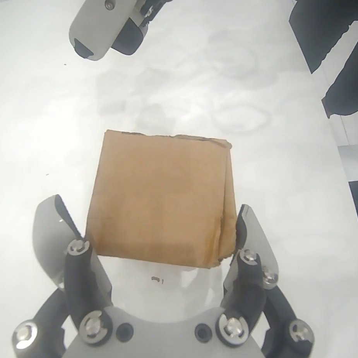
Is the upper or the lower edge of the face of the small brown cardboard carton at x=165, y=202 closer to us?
the lower edge
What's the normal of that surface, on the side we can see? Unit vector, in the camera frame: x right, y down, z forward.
[0.01, -0.34, -0.94]
